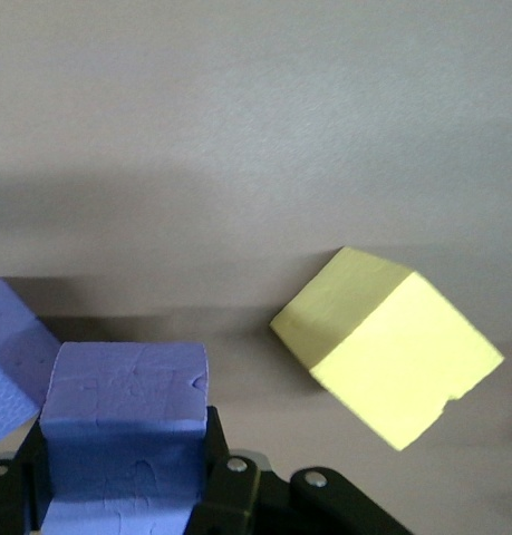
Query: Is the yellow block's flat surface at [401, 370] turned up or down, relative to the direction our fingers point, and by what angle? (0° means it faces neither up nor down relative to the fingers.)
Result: Down by 4°
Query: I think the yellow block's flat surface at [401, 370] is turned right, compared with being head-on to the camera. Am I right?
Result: Yes
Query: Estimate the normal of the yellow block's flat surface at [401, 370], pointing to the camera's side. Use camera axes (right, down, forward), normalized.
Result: (0.21, 0.18, -0.96)
